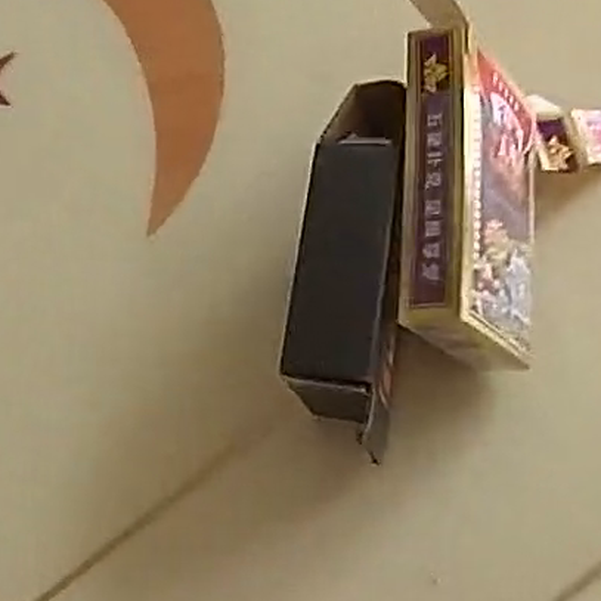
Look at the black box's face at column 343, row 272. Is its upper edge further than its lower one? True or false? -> true
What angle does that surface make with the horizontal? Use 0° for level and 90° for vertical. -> 12 deg
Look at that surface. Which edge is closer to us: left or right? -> the right edge
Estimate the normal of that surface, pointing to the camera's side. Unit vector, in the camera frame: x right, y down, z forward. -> [-0.33, -0.26, -0.91]
